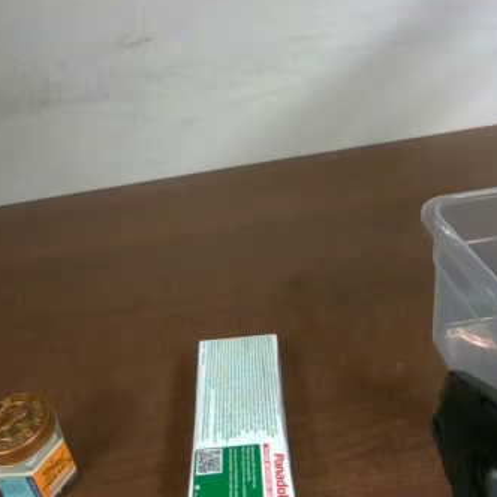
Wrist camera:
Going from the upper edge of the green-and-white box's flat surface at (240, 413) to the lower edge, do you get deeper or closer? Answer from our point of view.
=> Closer
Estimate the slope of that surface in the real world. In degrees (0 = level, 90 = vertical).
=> 3 degrees
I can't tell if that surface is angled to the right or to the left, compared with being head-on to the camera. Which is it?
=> To the left
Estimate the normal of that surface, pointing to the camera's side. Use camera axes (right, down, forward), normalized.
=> x=-0.15, y=-0.85, z=-0.50
